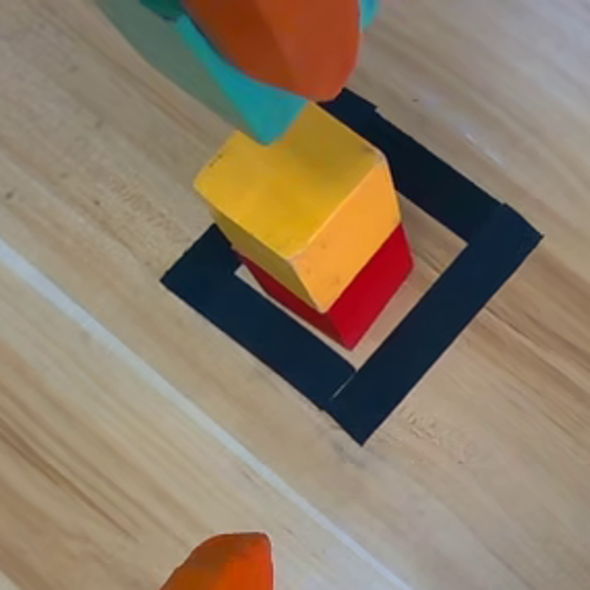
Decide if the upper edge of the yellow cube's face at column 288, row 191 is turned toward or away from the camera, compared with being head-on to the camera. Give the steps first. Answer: Normal (right, down, forward): x=-0.23, y=-0.37, z=-0.90
Result: Away
